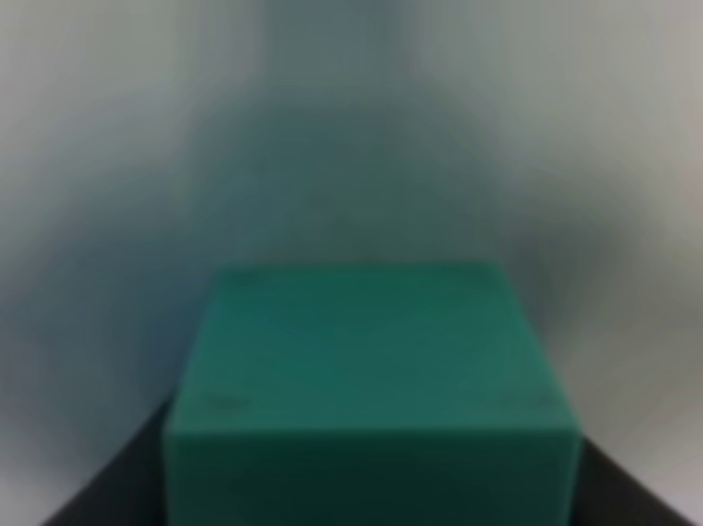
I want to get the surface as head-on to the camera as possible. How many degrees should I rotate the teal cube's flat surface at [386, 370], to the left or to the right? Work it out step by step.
Normal (right, down, forward): x=0.00, y=-0.89, z=-0.46
Result: turn it left by 2 degrees
